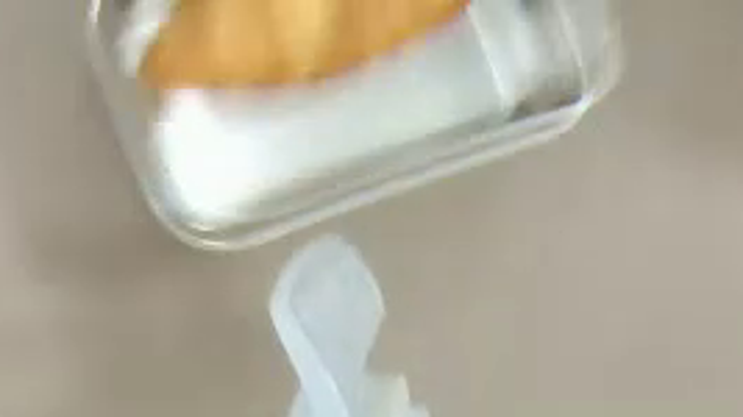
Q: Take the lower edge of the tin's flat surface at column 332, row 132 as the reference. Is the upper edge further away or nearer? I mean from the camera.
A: further away
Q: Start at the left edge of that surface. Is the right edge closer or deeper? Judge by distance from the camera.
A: deeper
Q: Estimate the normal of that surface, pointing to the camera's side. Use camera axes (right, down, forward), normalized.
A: (0.20, -0.07, -0.98)
